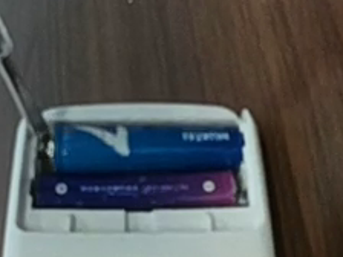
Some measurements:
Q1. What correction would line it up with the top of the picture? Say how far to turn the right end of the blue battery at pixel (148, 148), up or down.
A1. 0 degrees

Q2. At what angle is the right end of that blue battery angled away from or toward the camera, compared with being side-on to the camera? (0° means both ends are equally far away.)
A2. 5 degrees away

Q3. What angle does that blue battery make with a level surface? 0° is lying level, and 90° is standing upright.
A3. 57 degrees

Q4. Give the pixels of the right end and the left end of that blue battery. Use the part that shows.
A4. (242, 147) and (54, 148)

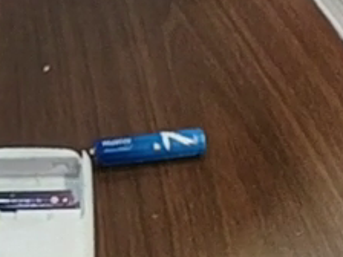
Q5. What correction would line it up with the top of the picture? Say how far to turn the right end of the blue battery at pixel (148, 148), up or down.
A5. Turn it 7 degrees down

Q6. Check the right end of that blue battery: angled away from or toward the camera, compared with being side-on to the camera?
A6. Away

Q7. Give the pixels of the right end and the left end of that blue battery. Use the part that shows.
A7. (206, 141) and (91, 154)

